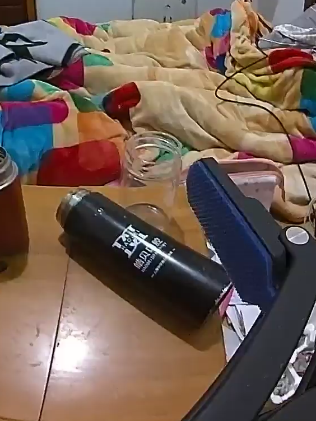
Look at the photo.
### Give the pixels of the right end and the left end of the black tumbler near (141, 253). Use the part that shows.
(222, 300) and (61, 200)

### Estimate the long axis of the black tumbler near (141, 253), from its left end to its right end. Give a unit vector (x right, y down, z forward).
[0.81, 0.46, -0.36]

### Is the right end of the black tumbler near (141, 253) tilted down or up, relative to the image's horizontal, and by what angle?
32° down.

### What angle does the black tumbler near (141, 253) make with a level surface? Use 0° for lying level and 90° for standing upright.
1°.

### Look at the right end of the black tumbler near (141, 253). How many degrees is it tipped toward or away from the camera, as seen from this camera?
21° toward.

